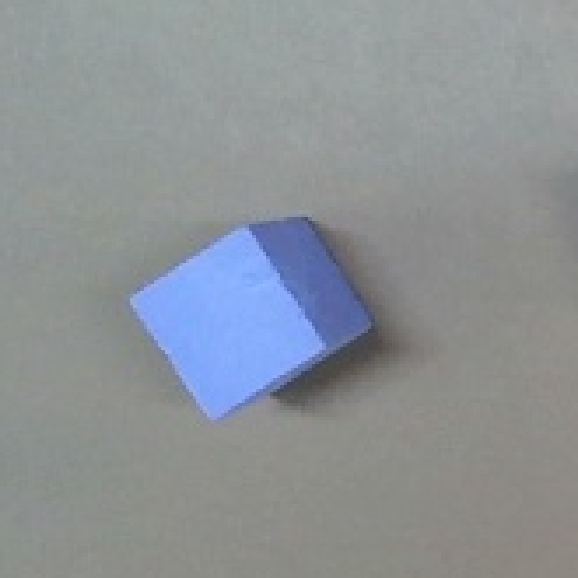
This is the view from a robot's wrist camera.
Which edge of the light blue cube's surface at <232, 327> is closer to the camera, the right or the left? right
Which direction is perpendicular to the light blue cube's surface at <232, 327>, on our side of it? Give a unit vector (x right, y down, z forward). x=-0.37, y=0.11, z=-0.92
